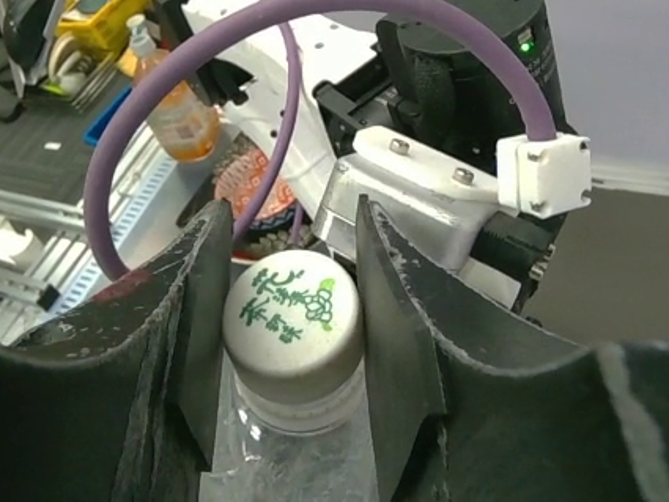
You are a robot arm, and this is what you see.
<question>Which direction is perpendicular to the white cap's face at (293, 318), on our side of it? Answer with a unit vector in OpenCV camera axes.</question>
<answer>x=-0.11, y=-0.57, z=-0.81</answer>
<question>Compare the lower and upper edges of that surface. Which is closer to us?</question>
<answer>lower</answer>
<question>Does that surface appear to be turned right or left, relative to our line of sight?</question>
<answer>left</answer>
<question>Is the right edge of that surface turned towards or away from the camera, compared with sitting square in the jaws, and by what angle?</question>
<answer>towards by 8 degrees</answer>
